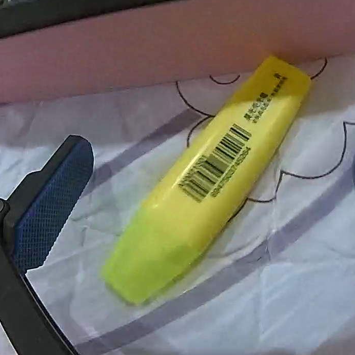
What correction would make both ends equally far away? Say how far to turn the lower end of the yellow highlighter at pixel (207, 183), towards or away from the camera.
Turn it 7° away from the camera.
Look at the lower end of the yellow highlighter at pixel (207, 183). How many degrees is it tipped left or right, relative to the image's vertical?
37° left.
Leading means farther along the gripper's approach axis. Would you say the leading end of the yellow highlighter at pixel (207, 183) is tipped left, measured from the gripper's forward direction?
Nope.
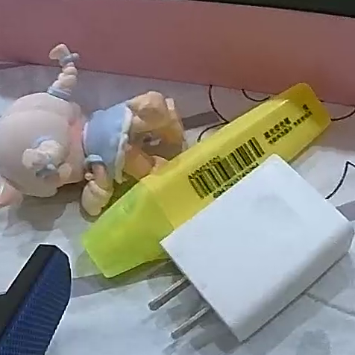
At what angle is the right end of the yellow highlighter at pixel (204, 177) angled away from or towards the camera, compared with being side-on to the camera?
13° away.
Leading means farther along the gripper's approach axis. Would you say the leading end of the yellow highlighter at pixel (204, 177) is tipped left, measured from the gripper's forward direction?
Nope.
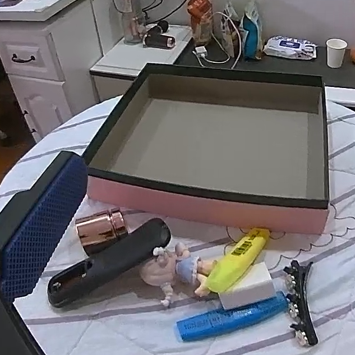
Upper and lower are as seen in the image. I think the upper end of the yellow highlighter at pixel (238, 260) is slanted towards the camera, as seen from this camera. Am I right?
Nope.
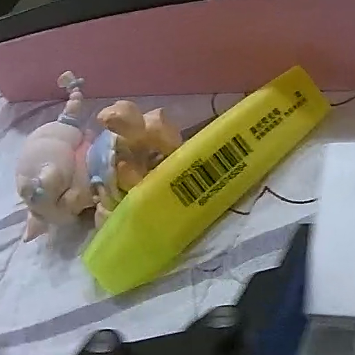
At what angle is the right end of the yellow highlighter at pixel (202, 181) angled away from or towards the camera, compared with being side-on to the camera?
0°.
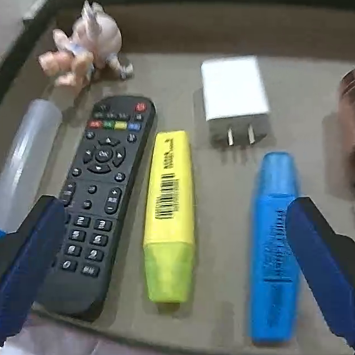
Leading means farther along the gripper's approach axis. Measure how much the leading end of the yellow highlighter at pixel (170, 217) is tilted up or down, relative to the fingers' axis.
36° up.
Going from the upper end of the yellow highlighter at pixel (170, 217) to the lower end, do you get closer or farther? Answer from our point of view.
Closer.
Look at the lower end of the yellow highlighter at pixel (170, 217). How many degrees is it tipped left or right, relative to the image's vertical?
2° left.
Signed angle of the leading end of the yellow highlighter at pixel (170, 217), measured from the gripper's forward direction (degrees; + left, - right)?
-2
